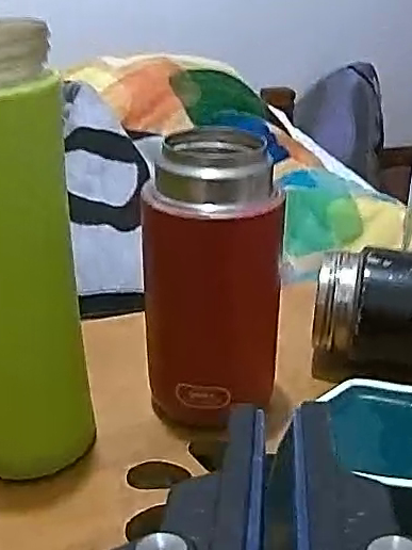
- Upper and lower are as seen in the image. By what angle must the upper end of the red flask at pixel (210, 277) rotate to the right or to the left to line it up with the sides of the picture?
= Turn it 3° left
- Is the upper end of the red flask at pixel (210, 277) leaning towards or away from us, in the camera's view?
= Towards
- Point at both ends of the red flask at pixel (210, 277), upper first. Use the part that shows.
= (220, 128) and (203, 425)
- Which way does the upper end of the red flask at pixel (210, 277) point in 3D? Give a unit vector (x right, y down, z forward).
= x=0.05, y=-0.92, z=-0.39
